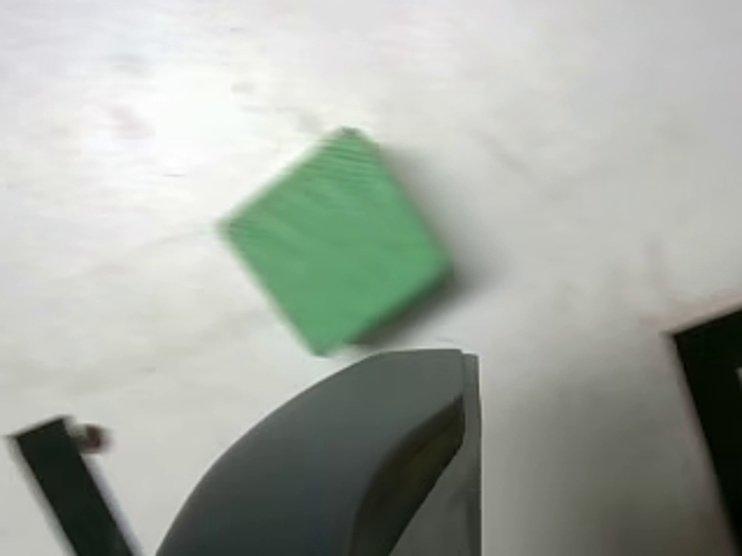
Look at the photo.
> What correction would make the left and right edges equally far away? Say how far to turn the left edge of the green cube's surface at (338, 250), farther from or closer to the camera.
Turn it closer to the camera by 6 degrees
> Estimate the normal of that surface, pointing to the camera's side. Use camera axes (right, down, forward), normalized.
x=-0.07, y=0.02, z=-1.00
